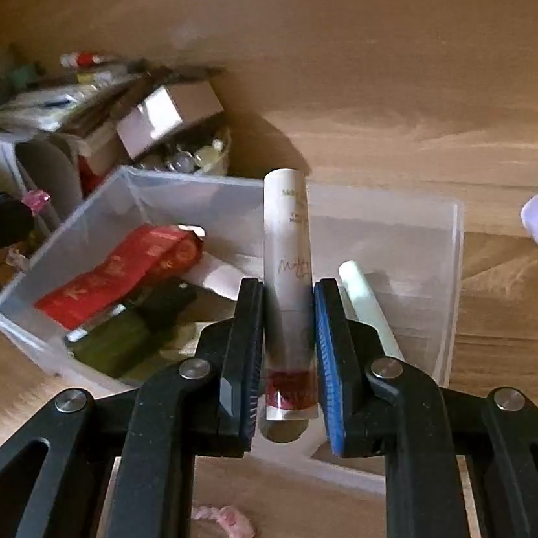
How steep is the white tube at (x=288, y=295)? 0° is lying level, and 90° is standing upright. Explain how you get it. Ends: upper (x=287, y=169); lower (x=289, y=420)
Axis, lower to upper (right, down, forward): [0.01, -0.96, 0.28]
Up: [-0.20, -0.66, -0.72]
Result: 26°
